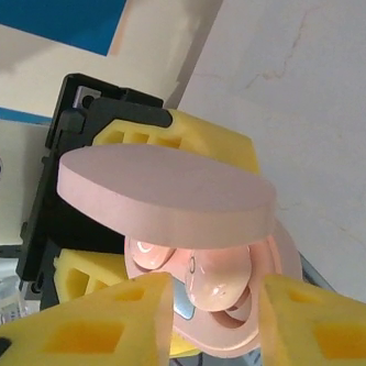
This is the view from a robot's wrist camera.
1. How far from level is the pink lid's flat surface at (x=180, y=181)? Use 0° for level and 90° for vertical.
78°.
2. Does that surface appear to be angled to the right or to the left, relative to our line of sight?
Right.
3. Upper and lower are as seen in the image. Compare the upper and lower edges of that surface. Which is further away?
Upper.
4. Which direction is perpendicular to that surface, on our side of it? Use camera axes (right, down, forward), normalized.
x=0.10, y=-0.94, z=-0.34
